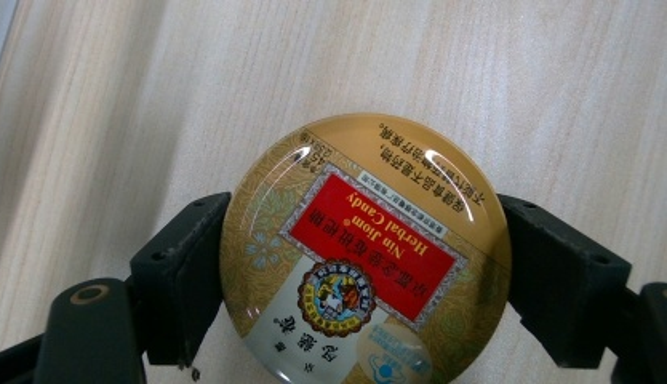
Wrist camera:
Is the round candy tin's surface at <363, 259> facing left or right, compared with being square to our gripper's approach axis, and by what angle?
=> 1° left
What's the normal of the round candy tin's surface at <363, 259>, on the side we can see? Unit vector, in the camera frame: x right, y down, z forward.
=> x=0.00, y=-0.05, z=-1.00
